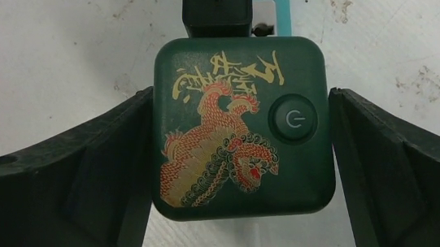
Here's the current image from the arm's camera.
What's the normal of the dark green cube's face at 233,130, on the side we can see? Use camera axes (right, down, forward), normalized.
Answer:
(-0.02, -0.06, -1.00)
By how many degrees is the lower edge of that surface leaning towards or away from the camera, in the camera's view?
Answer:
2° towards.
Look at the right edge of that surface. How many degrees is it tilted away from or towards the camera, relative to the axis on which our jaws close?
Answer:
4° away.
